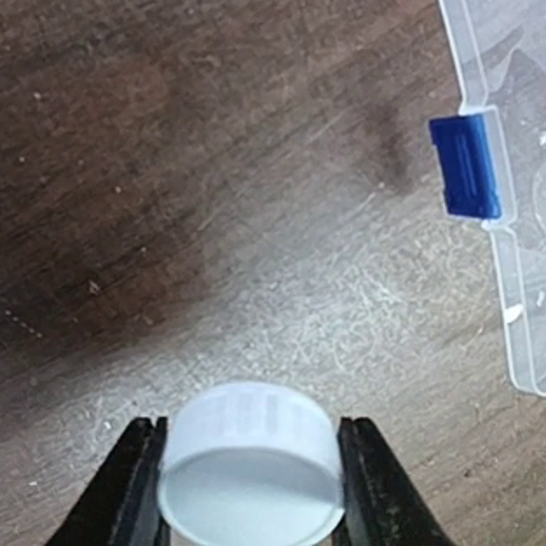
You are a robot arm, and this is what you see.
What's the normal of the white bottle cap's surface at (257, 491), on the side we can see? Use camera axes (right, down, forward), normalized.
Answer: (0.01, 0.43, -0.90)
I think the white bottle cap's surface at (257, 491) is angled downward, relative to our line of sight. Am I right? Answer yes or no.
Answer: Yes
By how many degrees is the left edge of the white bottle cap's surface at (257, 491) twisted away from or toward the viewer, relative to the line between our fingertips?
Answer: Away by 1°
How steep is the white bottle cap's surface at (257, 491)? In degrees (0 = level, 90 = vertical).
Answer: 18°
